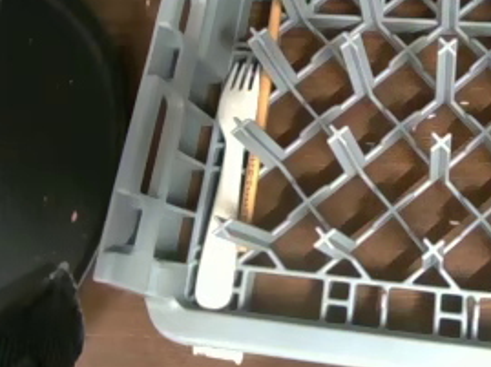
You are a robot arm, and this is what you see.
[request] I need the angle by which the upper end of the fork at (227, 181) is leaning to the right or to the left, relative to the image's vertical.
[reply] To the right by 7 degrees.
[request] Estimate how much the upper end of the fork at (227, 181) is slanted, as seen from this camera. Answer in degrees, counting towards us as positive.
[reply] -7
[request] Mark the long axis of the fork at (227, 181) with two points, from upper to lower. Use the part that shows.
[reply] (242, 62) and (212, 309)
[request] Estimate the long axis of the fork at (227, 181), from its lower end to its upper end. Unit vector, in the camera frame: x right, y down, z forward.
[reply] x=0.10, y=-0.99, z=0.12
